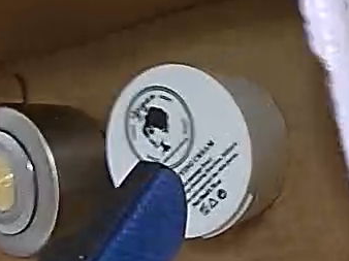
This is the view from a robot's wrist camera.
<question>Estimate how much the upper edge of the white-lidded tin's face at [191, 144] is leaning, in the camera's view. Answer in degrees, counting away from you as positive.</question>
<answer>-4</answer>
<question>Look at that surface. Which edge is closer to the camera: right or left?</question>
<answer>Right</answer>
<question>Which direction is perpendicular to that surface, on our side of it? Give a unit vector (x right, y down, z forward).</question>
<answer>x=-0.47, y=0.04, z=-0.88</answer>
